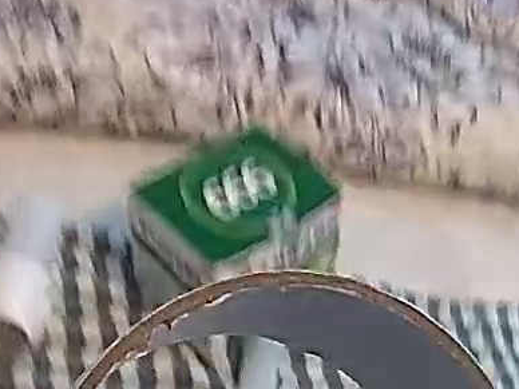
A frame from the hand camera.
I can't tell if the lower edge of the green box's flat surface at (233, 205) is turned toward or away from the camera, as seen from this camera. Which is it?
Toward.
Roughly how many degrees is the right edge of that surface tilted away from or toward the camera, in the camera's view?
4° away.
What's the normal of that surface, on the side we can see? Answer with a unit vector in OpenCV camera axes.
x=0.07, y=-0.72, z=-0.69
